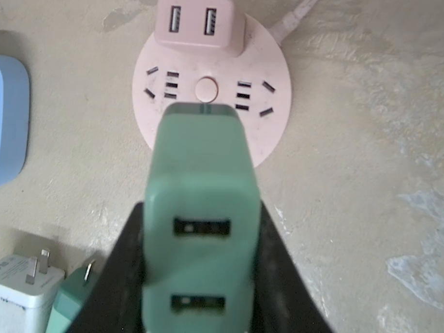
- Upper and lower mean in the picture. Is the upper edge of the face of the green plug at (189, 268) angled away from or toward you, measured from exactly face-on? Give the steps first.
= Normal (right, down, forward): (0.06, 0.49, -0.87)
Result: Toward
